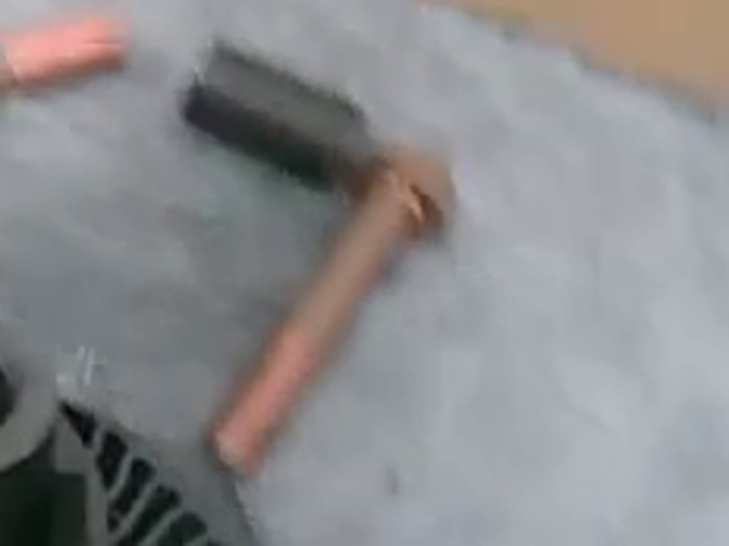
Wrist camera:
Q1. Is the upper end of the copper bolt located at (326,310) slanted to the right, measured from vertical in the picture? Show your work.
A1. Ends: upper (432,154); lower (223,463)
Result: Yes.

